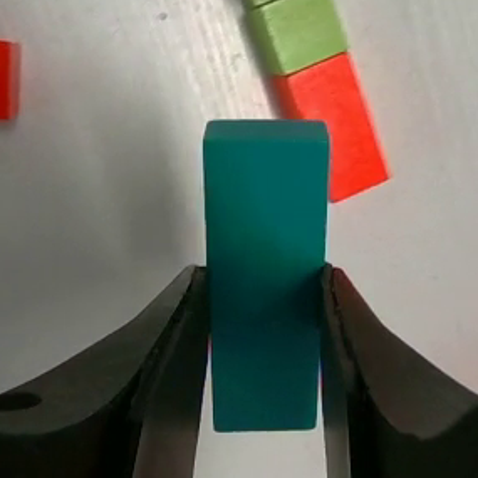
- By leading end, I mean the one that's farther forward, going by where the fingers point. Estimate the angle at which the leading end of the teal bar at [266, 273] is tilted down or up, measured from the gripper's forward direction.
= Up by 61°.
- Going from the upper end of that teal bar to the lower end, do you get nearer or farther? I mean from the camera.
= Farther.
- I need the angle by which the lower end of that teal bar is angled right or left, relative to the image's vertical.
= Left by 1°.
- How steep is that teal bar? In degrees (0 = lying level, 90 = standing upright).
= 10°.
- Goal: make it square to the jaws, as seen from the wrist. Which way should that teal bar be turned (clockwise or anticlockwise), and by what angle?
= Turn it anticlockwise by 2°.
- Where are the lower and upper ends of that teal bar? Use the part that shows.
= [262, 432] and [270, 120]
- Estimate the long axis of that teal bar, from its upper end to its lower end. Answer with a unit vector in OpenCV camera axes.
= (0.00, 0.91, 0.42)
